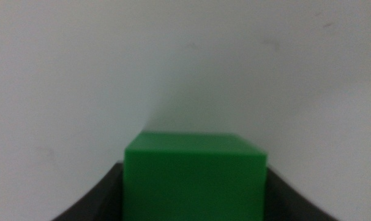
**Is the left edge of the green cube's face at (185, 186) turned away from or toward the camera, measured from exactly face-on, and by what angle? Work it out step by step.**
Normal (right, down, forward): x=0.07, y=0.04, z=-1.00
Result: toward by 4 deg

